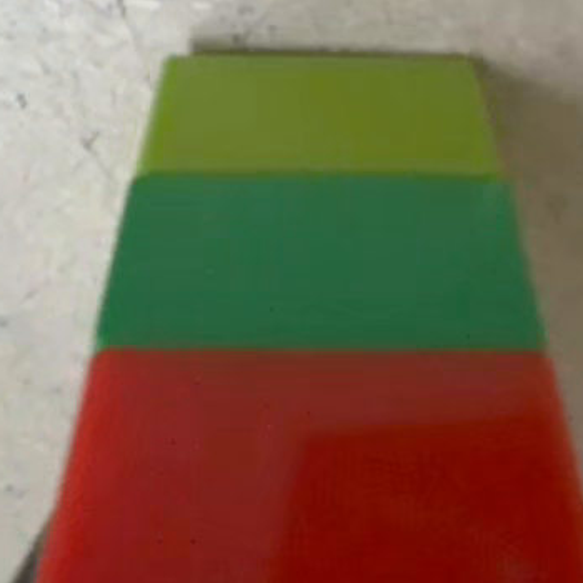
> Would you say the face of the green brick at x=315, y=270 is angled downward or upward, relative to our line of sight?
Up.
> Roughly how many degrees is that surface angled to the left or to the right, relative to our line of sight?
1 degree right.
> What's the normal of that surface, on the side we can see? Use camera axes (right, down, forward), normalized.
(0.00, -0.74, -0.67)
